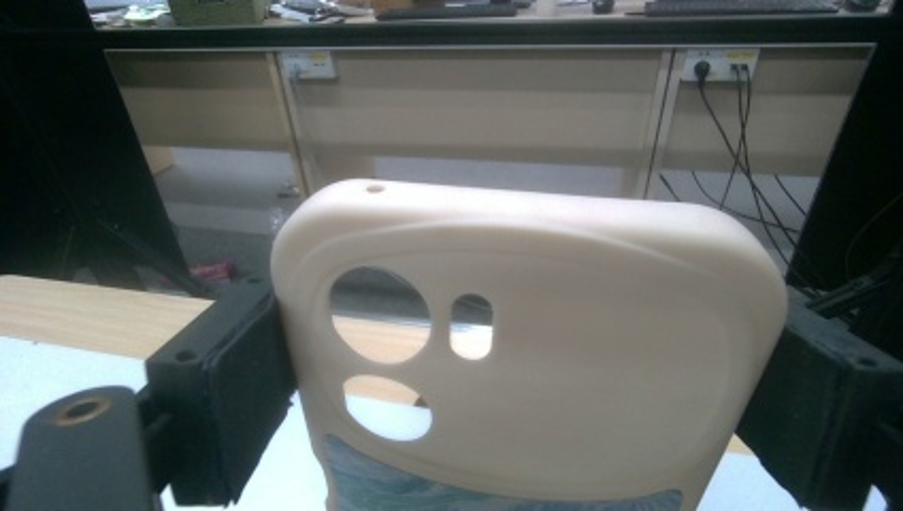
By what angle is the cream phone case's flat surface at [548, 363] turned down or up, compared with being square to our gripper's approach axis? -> down by 3 deg
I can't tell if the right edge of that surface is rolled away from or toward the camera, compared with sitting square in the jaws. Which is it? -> toward the camera
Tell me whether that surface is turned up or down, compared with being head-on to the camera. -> down
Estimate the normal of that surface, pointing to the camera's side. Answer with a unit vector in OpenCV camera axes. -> (-0.15, 0.35, -0.92)
